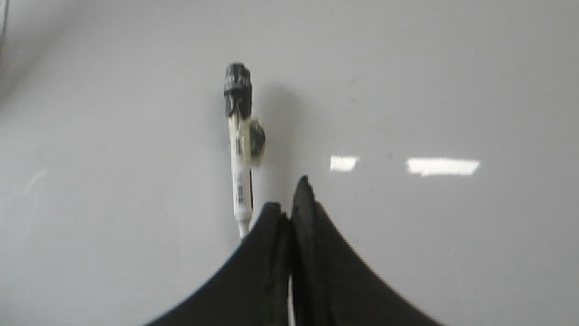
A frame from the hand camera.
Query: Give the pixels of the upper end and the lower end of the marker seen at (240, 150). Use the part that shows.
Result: (238, 63) and (243, 238)
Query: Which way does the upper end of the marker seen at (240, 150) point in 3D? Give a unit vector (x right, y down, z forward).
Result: x=-0.03, y=-1.00, z=-0.03
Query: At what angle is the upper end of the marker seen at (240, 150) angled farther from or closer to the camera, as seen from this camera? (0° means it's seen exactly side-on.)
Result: 0 degrees
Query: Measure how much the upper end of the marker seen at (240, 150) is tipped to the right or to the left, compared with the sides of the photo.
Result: left by 2 degrees
